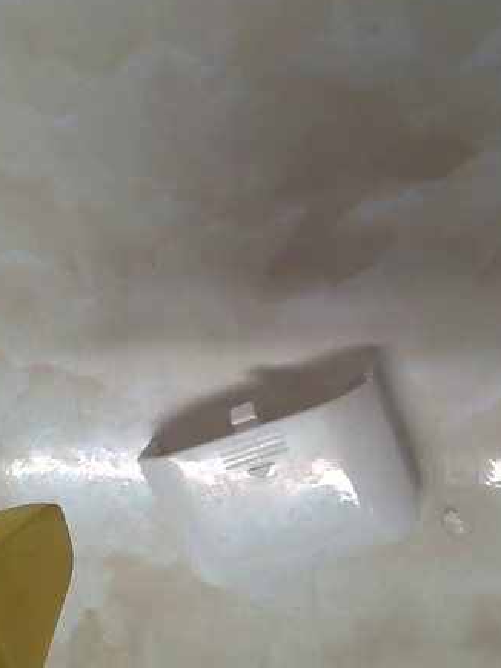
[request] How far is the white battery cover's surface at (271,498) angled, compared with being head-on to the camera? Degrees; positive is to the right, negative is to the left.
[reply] -14
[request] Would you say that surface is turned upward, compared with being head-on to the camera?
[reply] nope
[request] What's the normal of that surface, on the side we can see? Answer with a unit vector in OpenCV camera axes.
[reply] (-0.23, 0.37, -0.90)
